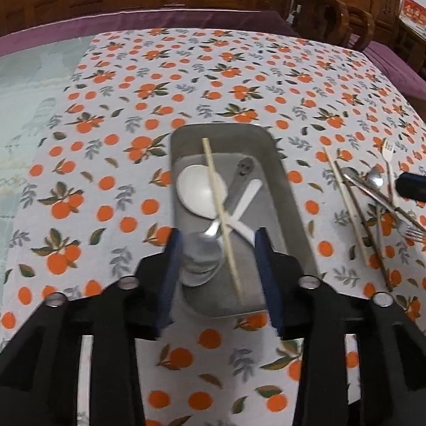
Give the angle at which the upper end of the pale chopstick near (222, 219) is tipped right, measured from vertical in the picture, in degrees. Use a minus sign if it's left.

-13

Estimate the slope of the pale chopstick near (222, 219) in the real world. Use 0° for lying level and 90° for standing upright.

12°

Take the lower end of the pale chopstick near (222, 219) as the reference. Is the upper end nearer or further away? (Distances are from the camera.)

further away

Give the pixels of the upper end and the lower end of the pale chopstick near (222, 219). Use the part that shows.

(204, 137) and (240, 300)

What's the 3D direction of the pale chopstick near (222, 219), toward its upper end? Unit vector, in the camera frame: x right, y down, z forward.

[-0.20, -0.95, 0.24]

